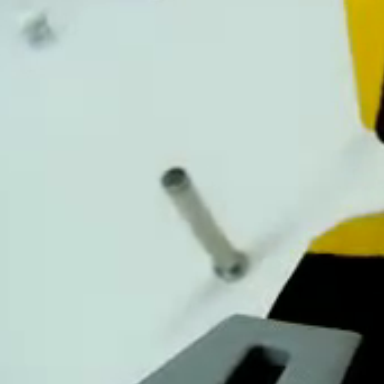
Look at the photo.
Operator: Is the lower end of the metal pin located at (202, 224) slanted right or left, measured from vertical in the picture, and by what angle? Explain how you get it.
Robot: Ends: lower (240, 276); upper (167, 170)
Result: Right by 35 degrees.
